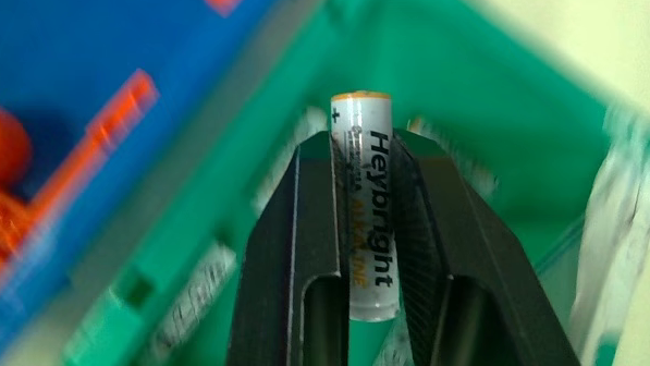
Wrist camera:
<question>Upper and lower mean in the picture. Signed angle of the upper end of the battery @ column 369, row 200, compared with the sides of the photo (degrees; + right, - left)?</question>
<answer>-4</answer>
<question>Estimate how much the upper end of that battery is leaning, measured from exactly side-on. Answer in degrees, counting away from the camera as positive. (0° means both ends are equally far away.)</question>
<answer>1</answer>
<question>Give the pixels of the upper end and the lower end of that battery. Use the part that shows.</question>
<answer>column 360, row 91 and column 378, row 320</answer>
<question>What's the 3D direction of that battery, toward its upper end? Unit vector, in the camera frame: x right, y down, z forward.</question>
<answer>x=-0.05, y=-1.00, z=0.05</answer>
